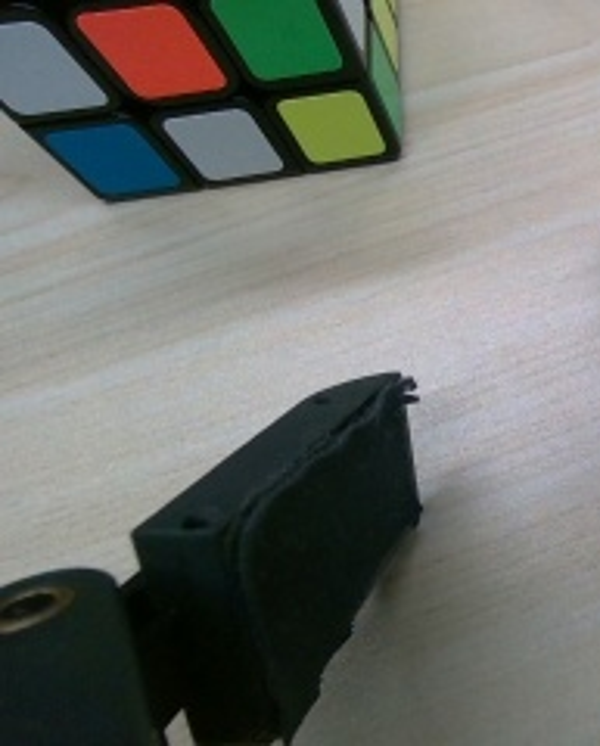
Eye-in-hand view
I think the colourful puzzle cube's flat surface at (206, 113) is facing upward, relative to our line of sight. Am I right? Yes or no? no
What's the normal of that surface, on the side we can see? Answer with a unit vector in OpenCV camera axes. [-0.03, 0.88, -0.48]
